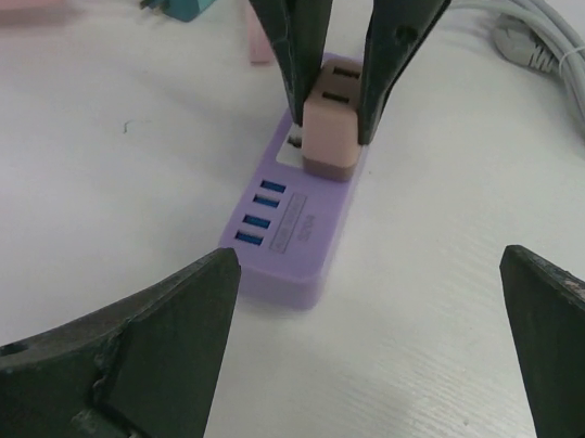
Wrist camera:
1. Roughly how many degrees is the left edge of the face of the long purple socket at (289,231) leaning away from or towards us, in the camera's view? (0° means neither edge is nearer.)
away from us by 5°
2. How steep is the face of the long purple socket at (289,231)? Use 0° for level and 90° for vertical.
4°
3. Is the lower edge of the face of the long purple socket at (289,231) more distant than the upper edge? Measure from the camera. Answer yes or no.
no
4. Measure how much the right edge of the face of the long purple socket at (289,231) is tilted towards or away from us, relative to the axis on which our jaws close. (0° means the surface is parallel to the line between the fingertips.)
away from us by 5°
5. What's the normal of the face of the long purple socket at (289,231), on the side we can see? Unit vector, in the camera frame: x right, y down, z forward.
(-0.07, -0.47, -0.88)
